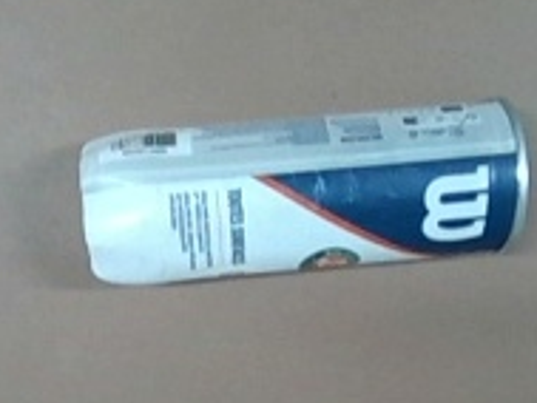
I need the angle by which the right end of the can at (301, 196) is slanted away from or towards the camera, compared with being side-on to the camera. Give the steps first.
Ends: right (527, 176); left (82, 216)
Axis, left to right (right, down, forward): (0.99, -0.08, 0.08)
Result: 6 degrees away

